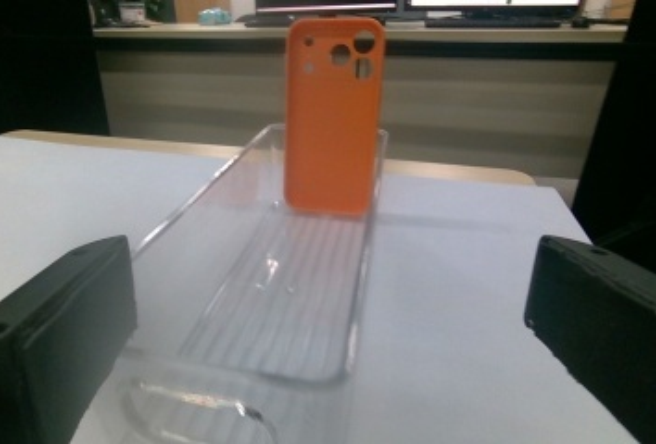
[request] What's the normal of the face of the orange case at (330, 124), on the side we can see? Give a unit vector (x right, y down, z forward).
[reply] (-0.14, 0.27, -0.95)
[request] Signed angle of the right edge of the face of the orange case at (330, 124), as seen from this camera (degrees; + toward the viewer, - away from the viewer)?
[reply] 8
